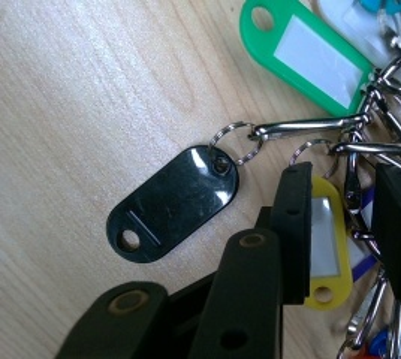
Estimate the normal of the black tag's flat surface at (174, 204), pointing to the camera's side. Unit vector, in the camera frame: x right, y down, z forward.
[-0.22, 0.18, -0.96]

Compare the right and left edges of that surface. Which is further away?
Left.

